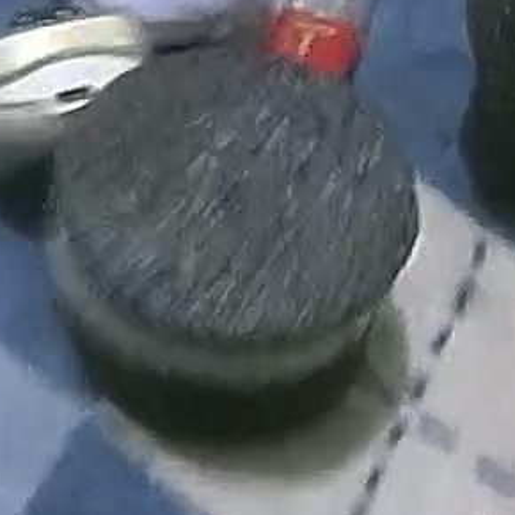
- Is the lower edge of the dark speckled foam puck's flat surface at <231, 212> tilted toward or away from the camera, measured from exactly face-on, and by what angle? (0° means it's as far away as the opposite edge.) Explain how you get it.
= Normal (right, down, forward): [0.13, -0.52, -0.84]
Result: Toward by 34°
